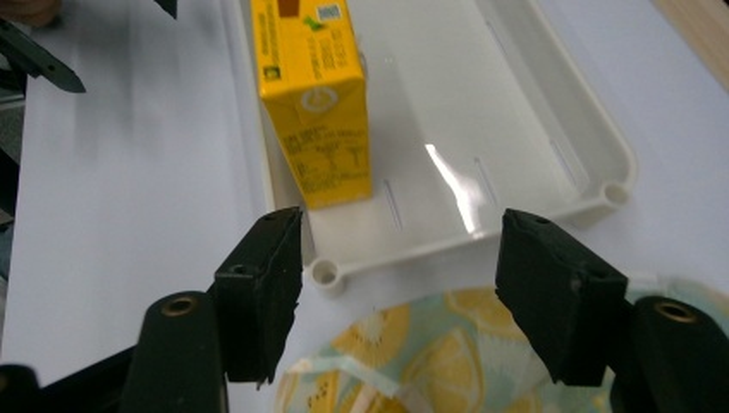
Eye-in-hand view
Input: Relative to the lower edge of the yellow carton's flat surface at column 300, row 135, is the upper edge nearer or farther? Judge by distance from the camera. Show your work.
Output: Normal (right, down, forward): x=0.22, y=0.88, z=-0.43
Result: nearer
